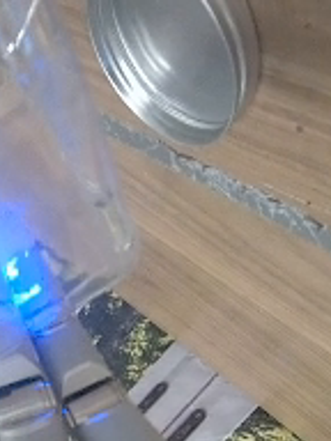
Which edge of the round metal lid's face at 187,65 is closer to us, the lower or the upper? upper
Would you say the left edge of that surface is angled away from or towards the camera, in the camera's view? away
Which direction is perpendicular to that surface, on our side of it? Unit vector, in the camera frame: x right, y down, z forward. (-0.67, 0.65, -0.36)
